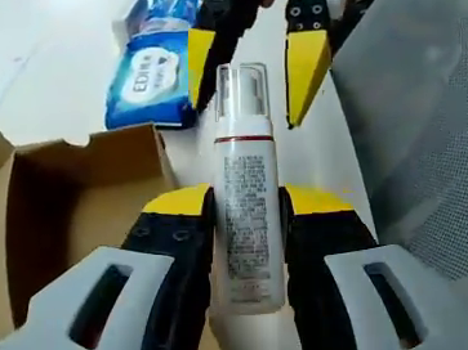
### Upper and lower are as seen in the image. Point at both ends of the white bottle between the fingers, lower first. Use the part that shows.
(252, 313) and (243, 63)

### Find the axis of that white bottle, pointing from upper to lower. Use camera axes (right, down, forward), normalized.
[0.02, 0.98, -0.20]

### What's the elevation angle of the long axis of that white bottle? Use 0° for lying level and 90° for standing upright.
15°

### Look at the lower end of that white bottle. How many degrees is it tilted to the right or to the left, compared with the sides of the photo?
To the right by 2°

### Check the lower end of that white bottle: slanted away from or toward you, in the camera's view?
Toward me

